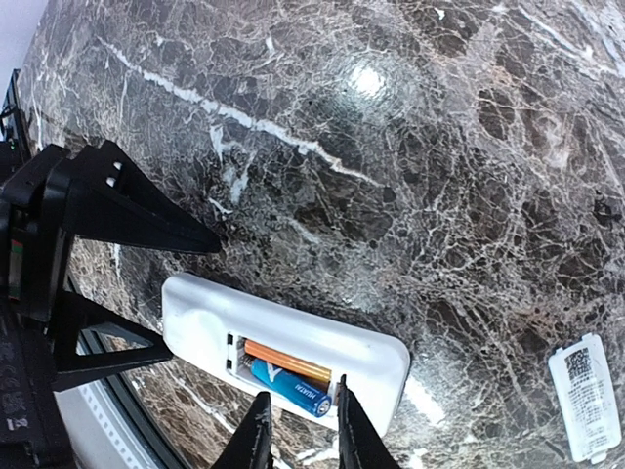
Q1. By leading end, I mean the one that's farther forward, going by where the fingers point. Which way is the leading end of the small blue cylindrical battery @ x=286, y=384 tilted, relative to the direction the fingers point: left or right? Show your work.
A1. Ends: left x=243, y=358; right x=329, y=409
Axis, right to left (right, down, forward): [-0.79, -0.21, 0.58]
Fingers: [-0.02, -0.43, 0.90]
Result: Left.

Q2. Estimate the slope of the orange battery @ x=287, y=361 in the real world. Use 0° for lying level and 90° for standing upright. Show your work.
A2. Ends: right x=331, y=377; left x=244, y=345
Axis, left to right (right, down, forward): [0.88, 0.14, -0.45]
Up: [-0.43, 0.08, -0.90]
Result: 2°.

